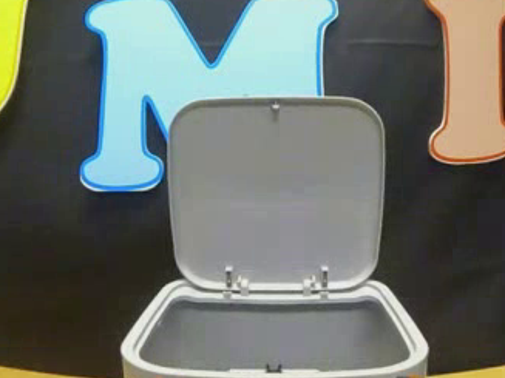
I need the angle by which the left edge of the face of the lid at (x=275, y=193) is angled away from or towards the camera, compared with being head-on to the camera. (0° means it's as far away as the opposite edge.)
away by 1 degree
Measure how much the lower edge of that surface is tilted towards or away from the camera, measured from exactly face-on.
away by 14 degrees
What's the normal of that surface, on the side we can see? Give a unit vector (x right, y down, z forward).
x=-0.06, y=0.24, z=-0.97
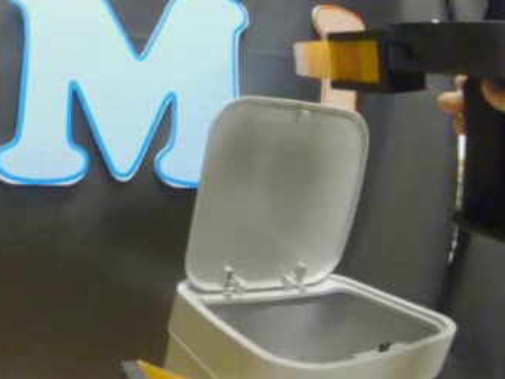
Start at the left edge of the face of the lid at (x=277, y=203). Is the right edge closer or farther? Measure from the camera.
farther
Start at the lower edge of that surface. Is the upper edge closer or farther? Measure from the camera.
closer
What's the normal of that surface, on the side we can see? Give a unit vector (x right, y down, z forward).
x=0.54, y=0.17, z=-0.83
